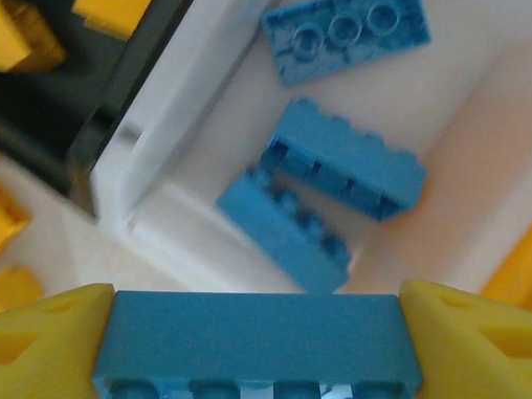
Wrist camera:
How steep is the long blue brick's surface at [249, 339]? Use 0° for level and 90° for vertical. 59 deg
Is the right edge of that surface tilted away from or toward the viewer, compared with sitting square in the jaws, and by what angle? 2 deg toward
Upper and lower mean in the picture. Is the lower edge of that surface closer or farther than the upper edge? closer
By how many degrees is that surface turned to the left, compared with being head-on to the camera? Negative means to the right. 3
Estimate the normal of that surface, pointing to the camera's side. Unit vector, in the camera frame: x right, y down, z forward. x=-0.02, y=-0.71, z=-0.70
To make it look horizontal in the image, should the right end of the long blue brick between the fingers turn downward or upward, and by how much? turn it 1 deg down
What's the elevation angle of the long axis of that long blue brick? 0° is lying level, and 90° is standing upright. 5 deg
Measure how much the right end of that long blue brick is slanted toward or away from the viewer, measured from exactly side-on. 2 deg toward
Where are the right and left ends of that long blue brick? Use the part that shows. [415, 341] and [97, 345]
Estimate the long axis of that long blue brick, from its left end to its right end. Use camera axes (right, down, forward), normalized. x=1.00, y=-0.03, z=0.00
